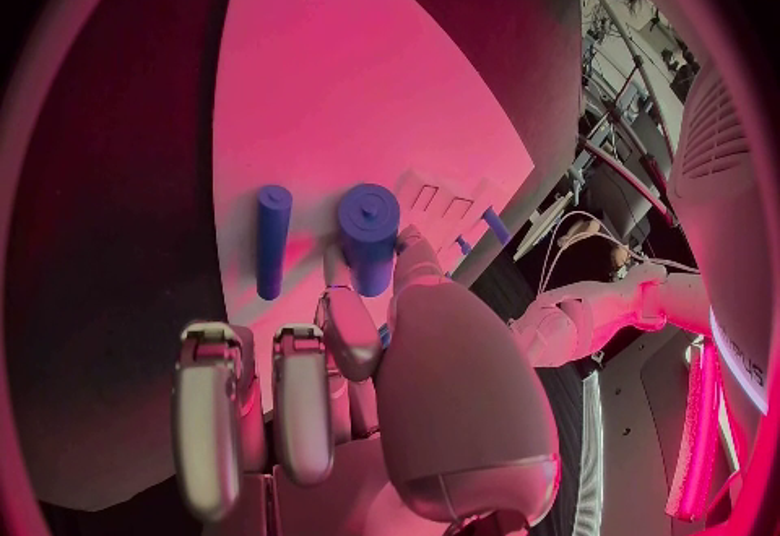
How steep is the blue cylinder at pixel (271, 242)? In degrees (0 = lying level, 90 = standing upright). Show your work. Ends: lower (268, 299); upper (276, 185)
Axis, upper to lower (right, down, forward): [-0.43, 0.68, 0.59]
Up: [0.58, 0.71, -0.39]
Result: 0°
